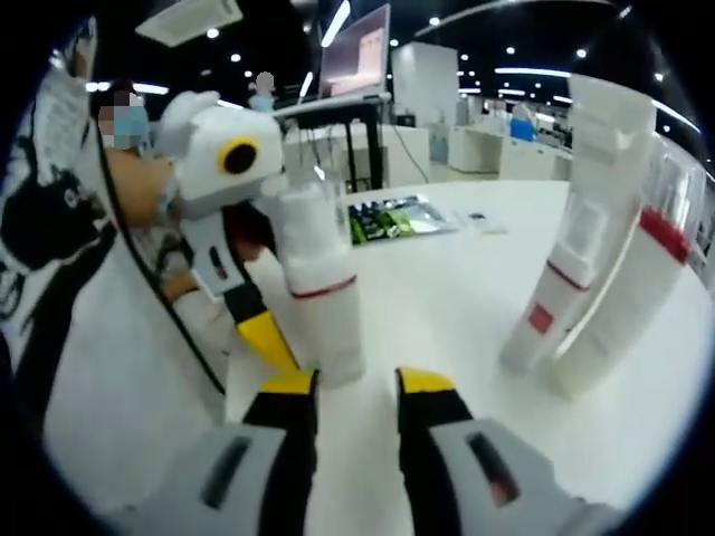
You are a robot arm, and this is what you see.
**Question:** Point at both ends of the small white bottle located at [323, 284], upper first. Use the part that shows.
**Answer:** [305, 183] and [345, 384]

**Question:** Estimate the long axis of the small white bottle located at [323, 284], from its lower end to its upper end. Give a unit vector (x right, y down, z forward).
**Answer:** (-0.10, -0.88, -0.46)

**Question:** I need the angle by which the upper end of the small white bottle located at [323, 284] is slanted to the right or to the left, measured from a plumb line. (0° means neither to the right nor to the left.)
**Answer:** To the right by 2°

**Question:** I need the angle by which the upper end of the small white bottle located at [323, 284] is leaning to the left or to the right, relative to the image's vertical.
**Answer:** To the left by 11°

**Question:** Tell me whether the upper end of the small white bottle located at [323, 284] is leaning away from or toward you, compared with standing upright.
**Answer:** Away from me

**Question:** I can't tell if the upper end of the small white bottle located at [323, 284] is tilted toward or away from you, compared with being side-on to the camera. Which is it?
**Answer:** Toward me

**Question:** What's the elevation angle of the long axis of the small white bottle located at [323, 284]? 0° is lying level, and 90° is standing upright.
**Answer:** 79°

